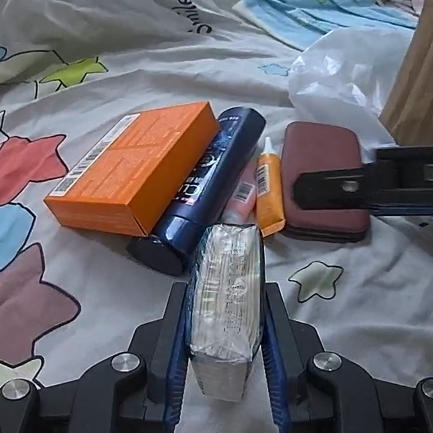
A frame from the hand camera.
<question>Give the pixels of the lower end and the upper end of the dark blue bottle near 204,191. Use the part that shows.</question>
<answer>157,273 and 253,108</answer>
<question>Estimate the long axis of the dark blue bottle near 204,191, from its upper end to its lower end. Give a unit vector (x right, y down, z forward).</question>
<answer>(-0.40, 0.75, -0.53)</answer>
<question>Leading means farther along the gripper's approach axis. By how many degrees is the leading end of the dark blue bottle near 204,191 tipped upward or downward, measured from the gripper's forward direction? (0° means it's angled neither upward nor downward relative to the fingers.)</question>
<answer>Up by 37 degrees.</answer>
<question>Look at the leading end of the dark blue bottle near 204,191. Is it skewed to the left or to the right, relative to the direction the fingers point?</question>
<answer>Right.</answer>
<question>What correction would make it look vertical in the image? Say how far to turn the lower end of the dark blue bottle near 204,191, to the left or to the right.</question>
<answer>Turn it right by 30 degrees.</answer>
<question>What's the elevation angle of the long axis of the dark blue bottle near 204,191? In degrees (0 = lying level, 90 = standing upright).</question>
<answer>3 degrees.</answer>
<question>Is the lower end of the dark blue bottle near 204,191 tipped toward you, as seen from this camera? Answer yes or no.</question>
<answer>Yes.</answer>
